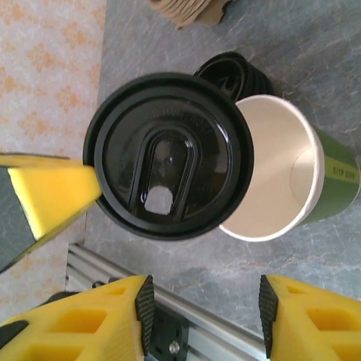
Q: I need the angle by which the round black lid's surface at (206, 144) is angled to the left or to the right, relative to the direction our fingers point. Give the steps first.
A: Normal (right, down, forward): (-0.16, 0.16, -0.97)
Fingers: (0.08, -0.45, 0.89)
Result: left by 5°
